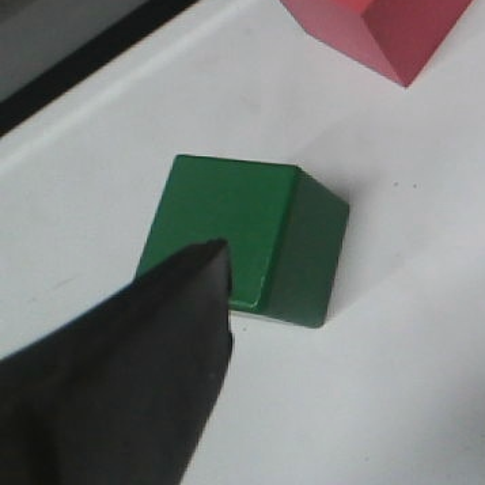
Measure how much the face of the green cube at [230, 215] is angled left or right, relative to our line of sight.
left by 31 degrees
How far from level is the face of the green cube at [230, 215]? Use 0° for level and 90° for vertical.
1 degree
